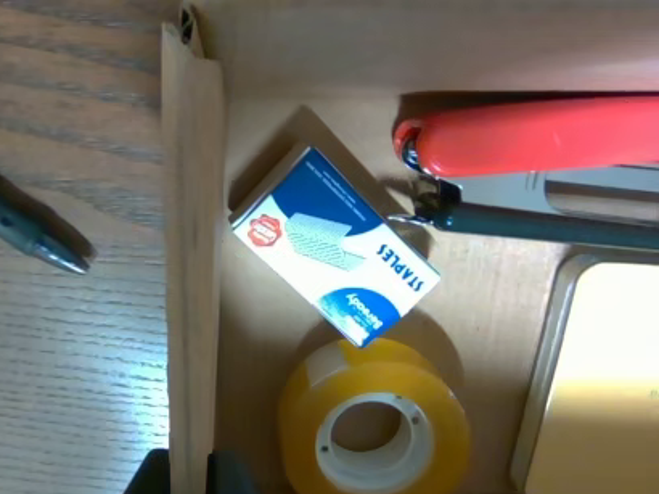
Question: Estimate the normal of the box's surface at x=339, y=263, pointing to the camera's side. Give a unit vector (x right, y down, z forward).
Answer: (0.22, 0.23, -0.95)

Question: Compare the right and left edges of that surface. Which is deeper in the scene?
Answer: right

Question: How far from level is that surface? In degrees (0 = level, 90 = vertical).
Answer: 2°

